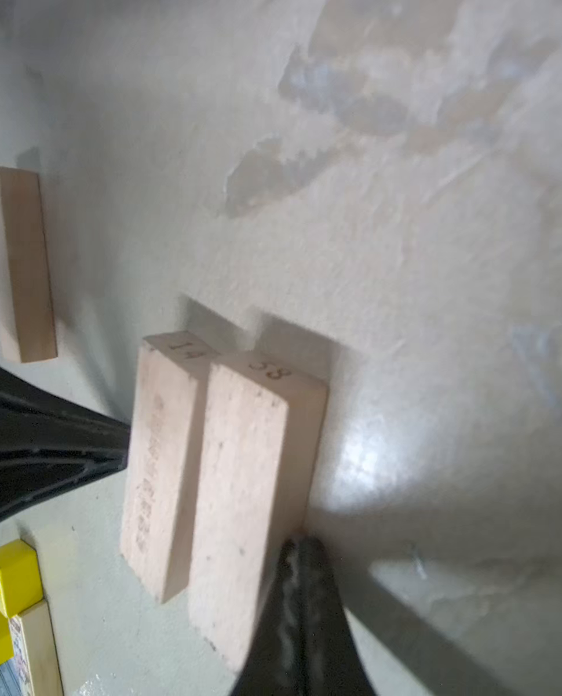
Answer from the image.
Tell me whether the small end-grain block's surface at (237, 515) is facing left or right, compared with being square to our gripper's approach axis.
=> Left.
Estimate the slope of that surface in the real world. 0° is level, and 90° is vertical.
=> 2°.
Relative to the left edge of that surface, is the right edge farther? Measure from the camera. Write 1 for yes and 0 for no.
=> 0
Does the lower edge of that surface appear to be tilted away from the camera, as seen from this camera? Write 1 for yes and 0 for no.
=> 1
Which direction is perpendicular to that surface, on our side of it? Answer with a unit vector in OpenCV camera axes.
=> (-0.61, 0.14, -0.78)
